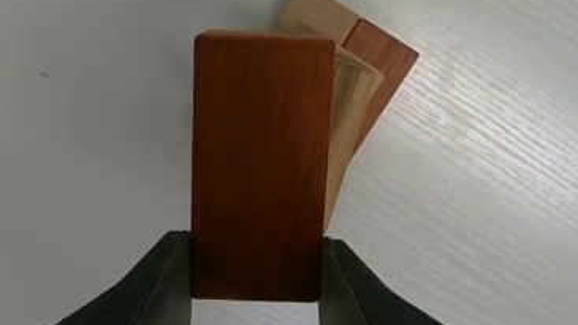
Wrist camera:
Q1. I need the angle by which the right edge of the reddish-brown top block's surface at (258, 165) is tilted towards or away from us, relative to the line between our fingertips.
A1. 1° towards

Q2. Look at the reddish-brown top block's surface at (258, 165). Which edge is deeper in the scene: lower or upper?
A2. Lower

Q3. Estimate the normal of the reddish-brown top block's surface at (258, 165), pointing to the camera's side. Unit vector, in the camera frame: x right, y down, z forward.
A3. x=0.03, y=0.26, z=-0.97

